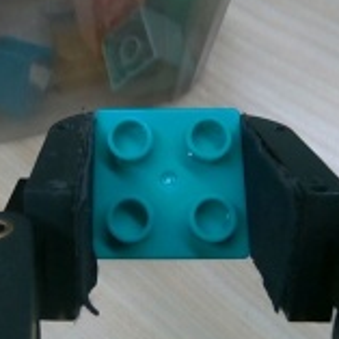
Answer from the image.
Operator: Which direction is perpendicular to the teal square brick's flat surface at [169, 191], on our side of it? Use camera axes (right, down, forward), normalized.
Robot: x=0.09, y=-0.13, z=-0.99
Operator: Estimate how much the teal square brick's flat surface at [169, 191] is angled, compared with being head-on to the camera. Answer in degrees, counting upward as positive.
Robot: 5
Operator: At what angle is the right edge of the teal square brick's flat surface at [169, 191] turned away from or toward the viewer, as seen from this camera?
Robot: 5° away from the viewer
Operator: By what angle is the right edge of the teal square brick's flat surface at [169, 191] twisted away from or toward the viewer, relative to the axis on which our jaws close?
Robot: 0°
